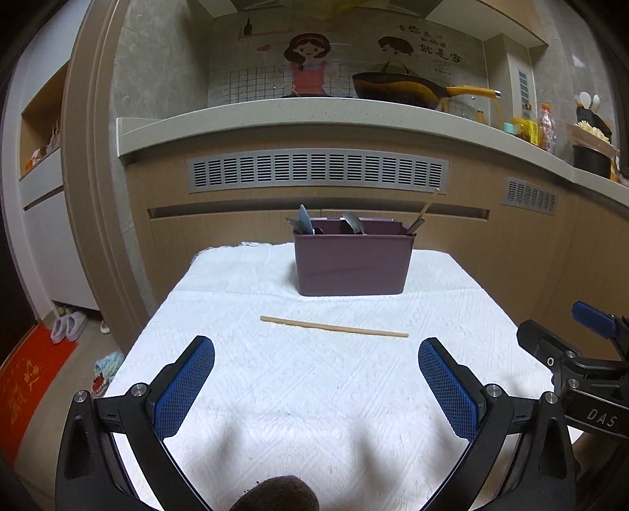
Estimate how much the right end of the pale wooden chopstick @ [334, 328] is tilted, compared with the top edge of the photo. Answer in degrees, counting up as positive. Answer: -7
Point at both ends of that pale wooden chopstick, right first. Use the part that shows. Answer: [408, 335] and [260, 317]
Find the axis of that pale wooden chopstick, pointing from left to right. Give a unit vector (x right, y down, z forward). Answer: x=0.98, y=0.08, z=-0.18
